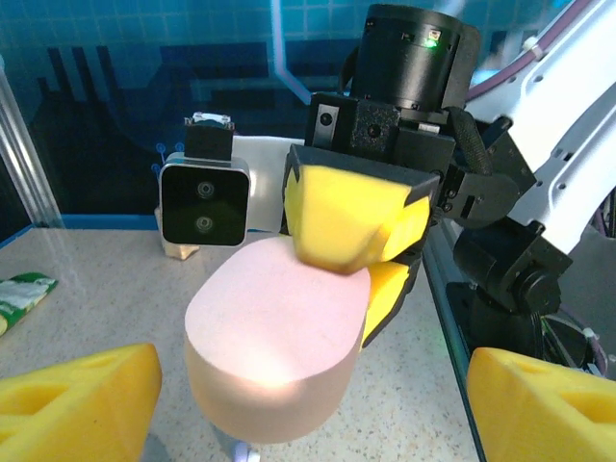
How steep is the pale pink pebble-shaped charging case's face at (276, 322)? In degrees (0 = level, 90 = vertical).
11°.
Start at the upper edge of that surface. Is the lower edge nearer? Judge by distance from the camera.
Yes.
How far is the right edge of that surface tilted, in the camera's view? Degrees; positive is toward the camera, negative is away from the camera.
-4
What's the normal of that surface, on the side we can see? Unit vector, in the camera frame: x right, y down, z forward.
(0.11, -0.82, -0.57)
